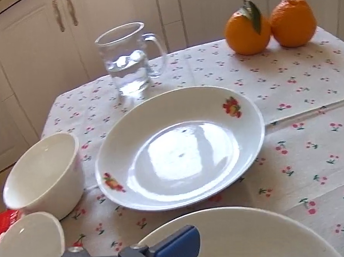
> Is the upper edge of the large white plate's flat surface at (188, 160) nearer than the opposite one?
No
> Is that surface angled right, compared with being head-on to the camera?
No
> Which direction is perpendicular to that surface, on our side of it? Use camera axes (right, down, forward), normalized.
[-0.29, -0.76, -0.58]
